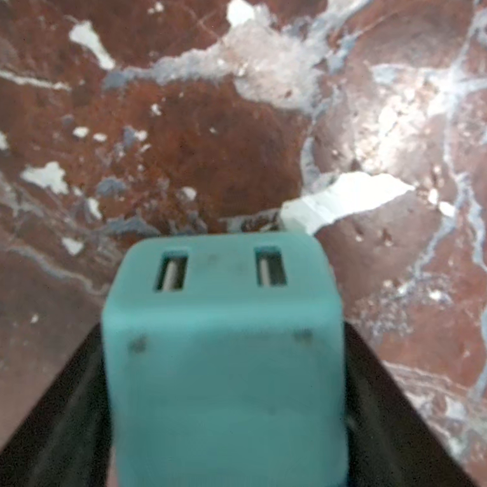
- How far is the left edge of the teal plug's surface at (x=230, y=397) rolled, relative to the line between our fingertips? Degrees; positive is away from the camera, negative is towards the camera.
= 1
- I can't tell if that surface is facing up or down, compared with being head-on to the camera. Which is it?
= Down
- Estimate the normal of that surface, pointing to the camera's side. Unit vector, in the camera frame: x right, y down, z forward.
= x=0.04, y=0.38, z=-0.92
